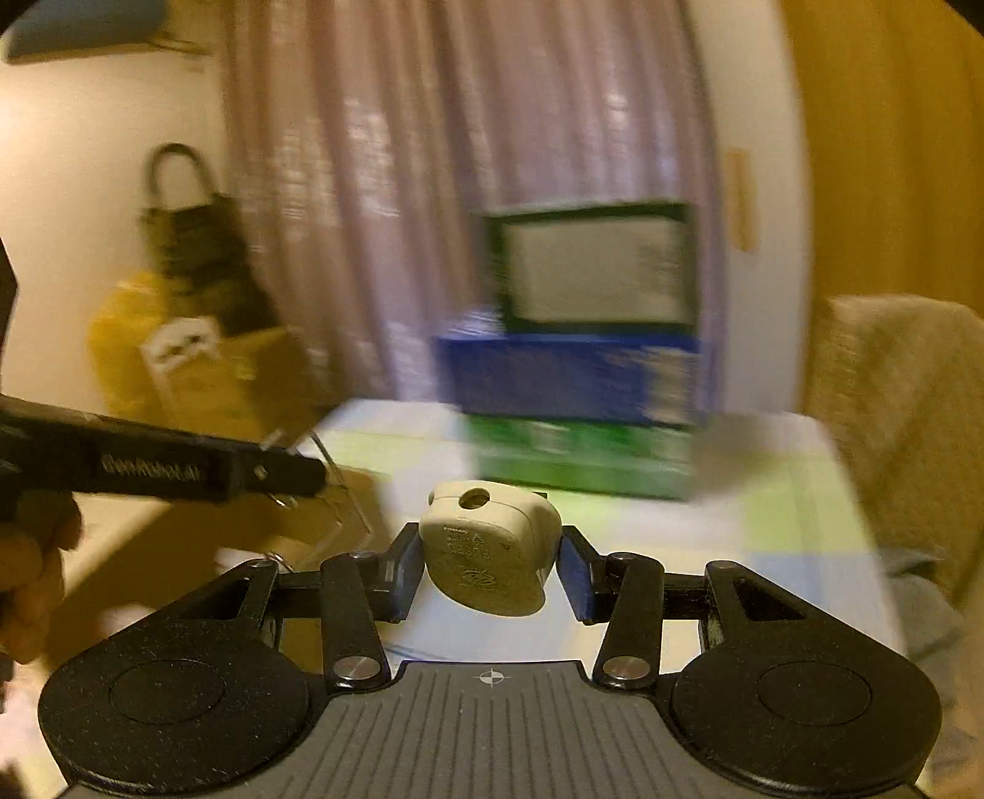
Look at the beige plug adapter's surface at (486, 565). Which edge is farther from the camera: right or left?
The left edge.
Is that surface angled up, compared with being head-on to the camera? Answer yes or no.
No.
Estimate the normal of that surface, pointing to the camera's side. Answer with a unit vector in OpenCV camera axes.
x=-0.32, y=0.32, z=-0.89
